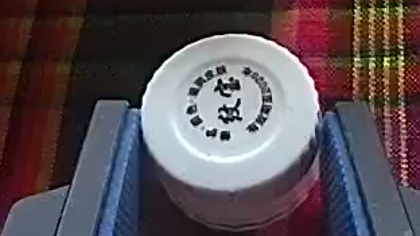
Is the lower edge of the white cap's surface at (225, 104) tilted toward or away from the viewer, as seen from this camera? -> toward
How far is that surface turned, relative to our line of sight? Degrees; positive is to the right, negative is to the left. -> -7
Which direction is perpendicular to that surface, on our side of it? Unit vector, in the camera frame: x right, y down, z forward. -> [-0.12, -0.44, -0.89]
